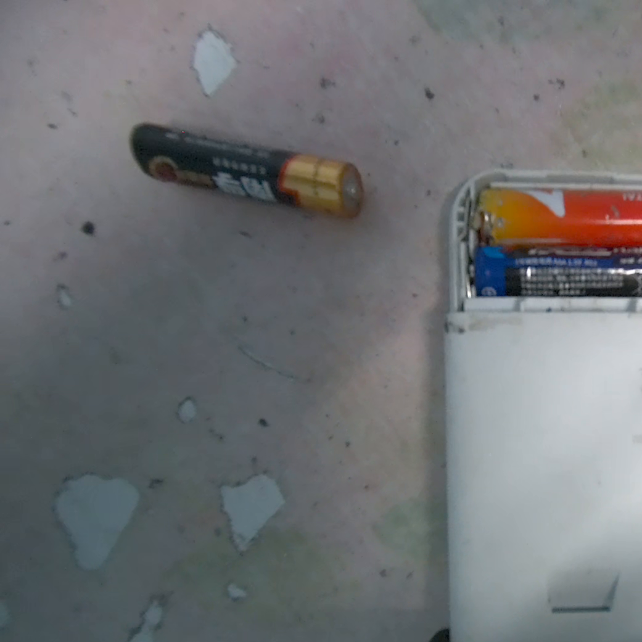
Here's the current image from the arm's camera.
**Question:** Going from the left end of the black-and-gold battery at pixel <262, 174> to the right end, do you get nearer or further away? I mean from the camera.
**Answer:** Nearer

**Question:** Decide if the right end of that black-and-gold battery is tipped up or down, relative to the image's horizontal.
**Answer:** Down

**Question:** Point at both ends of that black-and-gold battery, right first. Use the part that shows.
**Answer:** <363, 195> and <131, 148>

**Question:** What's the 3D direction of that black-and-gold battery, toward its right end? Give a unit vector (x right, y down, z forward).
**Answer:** [0.84, 0.14, -0.52]

